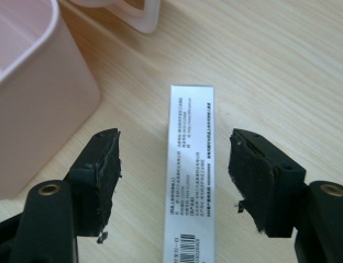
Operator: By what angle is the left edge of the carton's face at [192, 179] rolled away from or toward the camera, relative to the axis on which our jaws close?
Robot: Away from the camera by 4°
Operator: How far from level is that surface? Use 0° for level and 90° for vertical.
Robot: 2°
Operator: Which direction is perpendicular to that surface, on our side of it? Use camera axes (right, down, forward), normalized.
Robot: x=0.01, y=-0.25, z=-0.97
